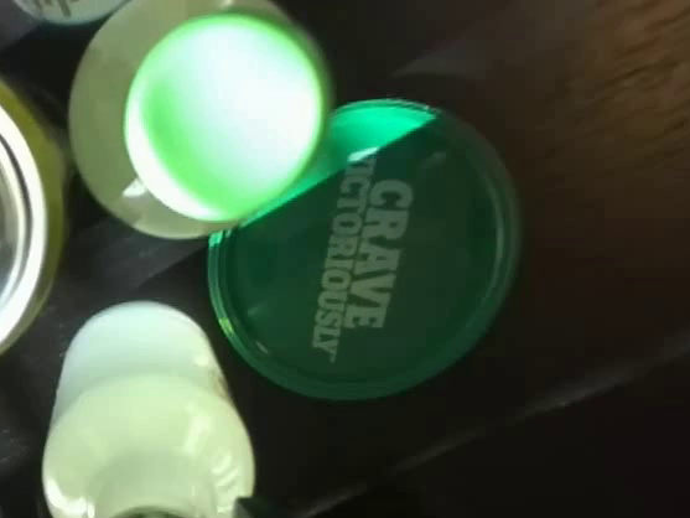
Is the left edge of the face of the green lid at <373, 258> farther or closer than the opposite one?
Closer
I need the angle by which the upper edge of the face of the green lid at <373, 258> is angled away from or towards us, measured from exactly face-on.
8 degrees towards
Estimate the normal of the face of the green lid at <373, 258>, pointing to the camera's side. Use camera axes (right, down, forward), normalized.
(0.20, 0.13, -0.97)
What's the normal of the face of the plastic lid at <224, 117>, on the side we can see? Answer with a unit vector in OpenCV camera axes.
(0.17, 0.19, -0.97)
